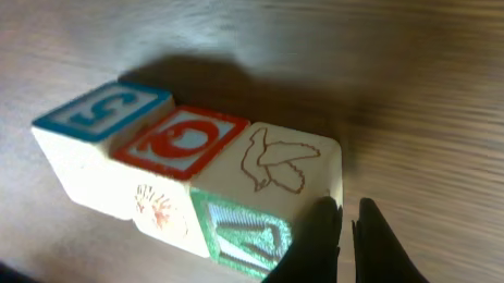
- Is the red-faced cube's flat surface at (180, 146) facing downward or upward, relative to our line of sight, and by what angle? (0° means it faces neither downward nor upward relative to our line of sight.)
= 53° up
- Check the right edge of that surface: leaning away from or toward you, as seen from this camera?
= toward
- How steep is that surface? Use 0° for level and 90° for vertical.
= 88°
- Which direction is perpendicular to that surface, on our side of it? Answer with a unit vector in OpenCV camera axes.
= [-0.15, -0.77, -0.62]
